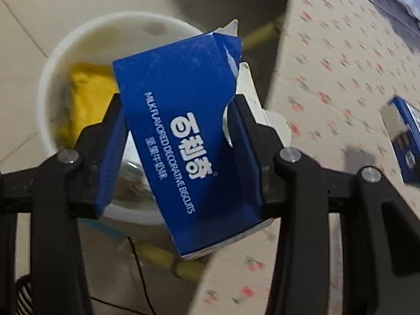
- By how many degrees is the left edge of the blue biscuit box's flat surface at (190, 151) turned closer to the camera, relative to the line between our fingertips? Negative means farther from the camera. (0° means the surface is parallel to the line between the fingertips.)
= 6
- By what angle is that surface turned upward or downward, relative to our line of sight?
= 3° down.
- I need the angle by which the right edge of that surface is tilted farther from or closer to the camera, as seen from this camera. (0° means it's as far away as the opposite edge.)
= 9° farther.
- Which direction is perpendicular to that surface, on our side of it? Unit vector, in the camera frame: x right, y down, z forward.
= [0.22, 0.07, -0.97]
